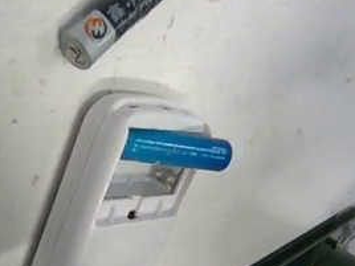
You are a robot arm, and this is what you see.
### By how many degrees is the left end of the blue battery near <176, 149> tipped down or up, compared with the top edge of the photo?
7 degrees up

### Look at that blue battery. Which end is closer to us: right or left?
the left end

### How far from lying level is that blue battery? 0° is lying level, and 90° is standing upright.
17 degrees

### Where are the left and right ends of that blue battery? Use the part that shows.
<123, 142> and <230, 156>

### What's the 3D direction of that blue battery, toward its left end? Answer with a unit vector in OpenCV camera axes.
[-0.69, -0.13, -0.71]

